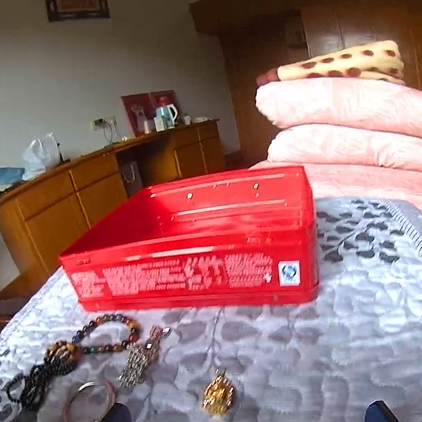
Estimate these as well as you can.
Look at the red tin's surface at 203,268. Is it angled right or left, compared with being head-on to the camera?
left

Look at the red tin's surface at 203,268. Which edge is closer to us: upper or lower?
the upper edge

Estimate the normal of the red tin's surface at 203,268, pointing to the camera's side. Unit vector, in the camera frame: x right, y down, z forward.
[-0.24, 0.33, -0.91]

